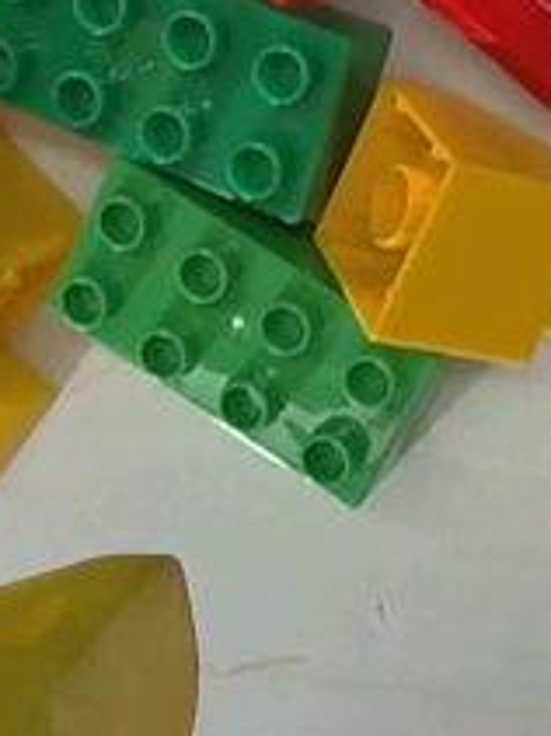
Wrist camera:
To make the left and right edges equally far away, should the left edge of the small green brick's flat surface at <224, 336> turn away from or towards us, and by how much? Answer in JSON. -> {"turn": "towards", "degrees": 27}
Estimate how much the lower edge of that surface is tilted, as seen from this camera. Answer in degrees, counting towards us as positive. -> -17
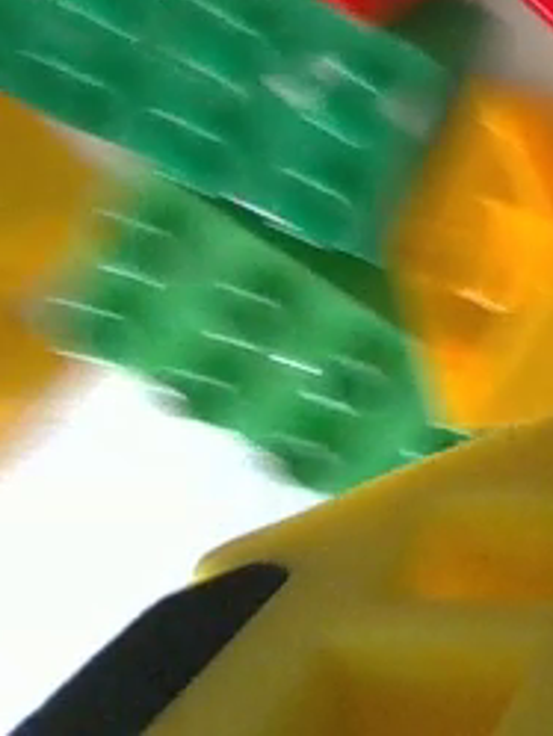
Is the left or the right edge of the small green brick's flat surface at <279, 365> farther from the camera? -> Left
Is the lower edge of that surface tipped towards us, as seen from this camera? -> No
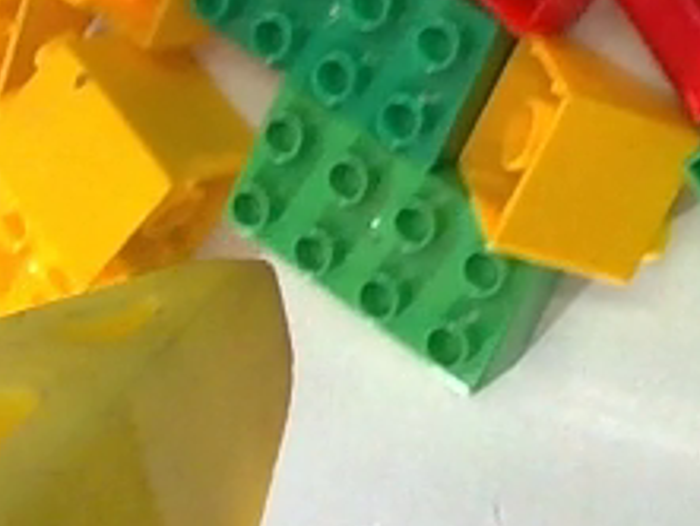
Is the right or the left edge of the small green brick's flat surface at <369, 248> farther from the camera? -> Left
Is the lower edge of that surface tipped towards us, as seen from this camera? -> No
